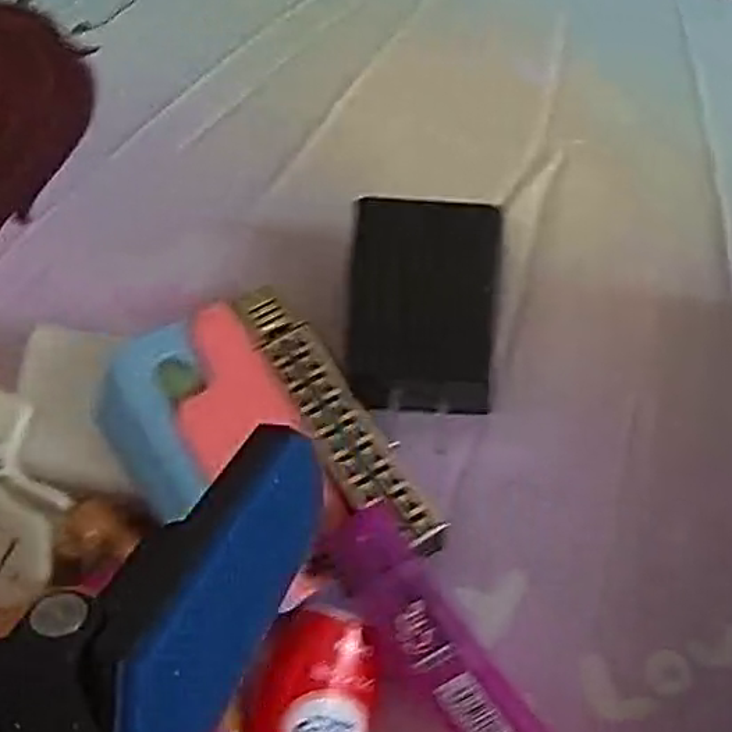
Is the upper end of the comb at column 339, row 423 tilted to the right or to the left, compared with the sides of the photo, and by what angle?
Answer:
left by 34°
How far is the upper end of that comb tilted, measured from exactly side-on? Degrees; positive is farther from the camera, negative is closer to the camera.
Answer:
22
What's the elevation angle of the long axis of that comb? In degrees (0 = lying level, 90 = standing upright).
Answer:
3°
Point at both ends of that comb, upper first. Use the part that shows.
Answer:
column 251, row 286 and column 435, row 554
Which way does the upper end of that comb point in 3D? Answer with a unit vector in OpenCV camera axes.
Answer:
[-0.53, -0.75, 0.39]
